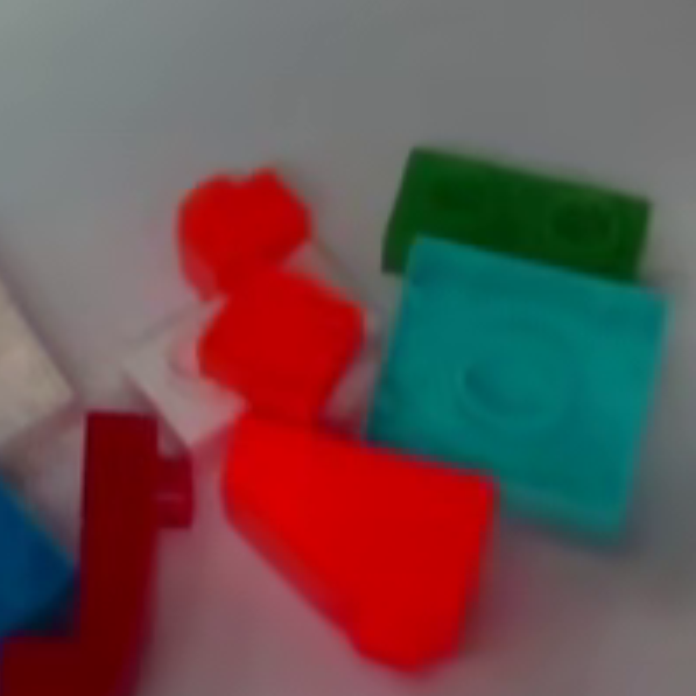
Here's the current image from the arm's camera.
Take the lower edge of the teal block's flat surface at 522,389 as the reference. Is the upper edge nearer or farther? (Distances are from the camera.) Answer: Farther
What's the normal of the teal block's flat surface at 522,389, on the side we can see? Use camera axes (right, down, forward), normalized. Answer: (-0.02, -0.38, -0.92)
